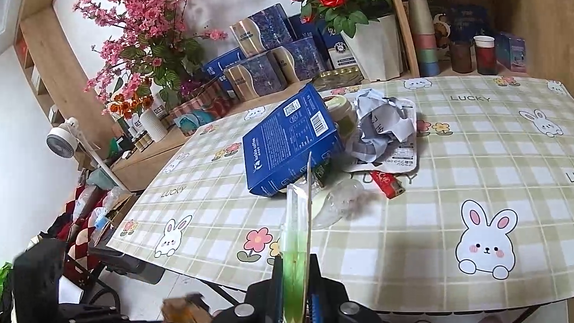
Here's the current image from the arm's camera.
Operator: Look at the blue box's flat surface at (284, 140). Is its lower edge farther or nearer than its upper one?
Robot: nearer
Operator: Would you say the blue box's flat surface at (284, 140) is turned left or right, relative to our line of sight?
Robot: left
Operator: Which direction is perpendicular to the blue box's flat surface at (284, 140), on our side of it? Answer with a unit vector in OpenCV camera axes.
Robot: x=-0.62, y=-0.41, z=-0.66
